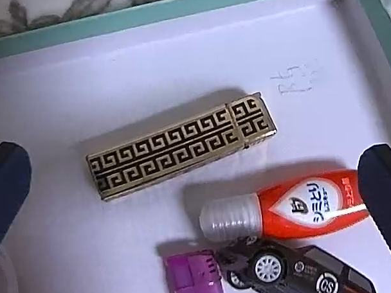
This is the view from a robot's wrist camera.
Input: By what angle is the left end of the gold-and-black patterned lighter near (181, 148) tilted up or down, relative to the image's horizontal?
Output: Down by 23°
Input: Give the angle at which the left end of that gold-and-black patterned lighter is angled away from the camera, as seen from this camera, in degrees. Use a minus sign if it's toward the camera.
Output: -1
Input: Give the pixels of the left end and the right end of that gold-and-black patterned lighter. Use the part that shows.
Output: (93, 183) and (268, 109)
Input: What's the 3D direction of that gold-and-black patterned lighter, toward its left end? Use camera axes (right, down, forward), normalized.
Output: [-0.92, 0.40, -0.06]
